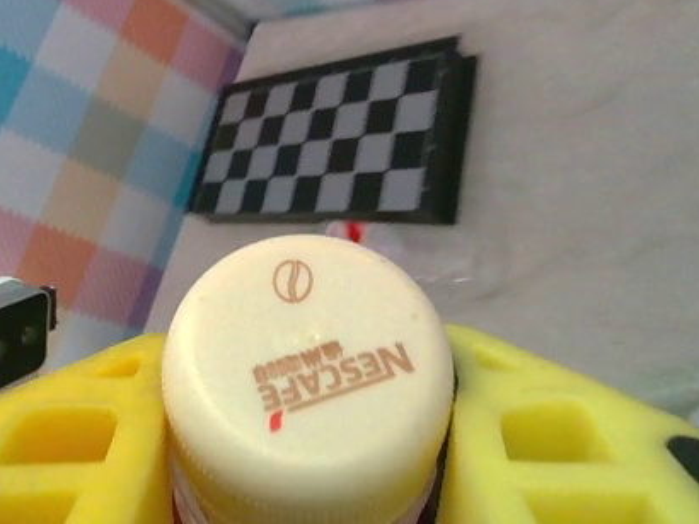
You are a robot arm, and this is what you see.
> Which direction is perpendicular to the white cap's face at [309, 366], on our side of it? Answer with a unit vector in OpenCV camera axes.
[0.05, -0.62, -0.78]
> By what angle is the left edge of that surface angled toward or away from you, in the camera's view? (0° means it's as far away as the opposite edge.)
toward me by 1°
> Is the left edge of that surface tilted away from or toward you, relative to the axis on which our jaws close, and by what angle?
0°
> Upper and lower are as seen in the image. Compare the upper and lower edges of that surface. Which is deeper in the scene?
the upper edge
